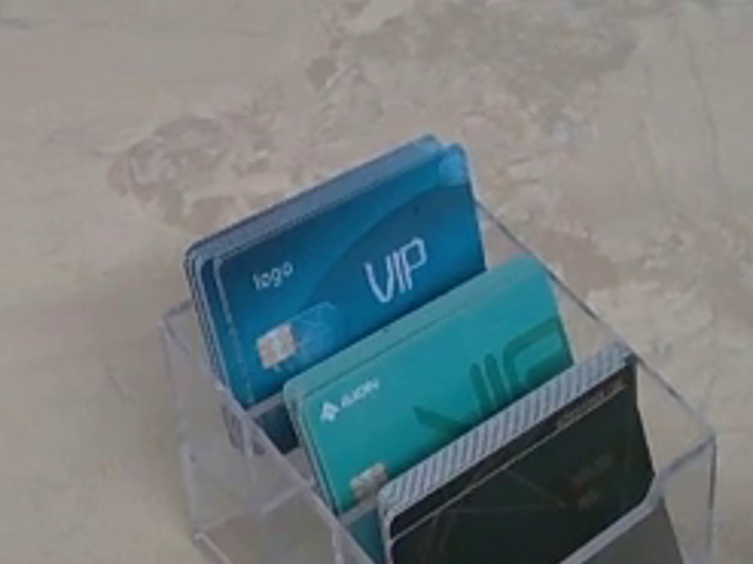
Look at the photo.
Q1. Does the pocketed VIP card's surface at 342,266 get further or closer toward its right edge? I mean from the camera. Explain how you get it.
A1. Normal (right, down, forward): x=0.67, y=0.08, z=-0.74
Result: further

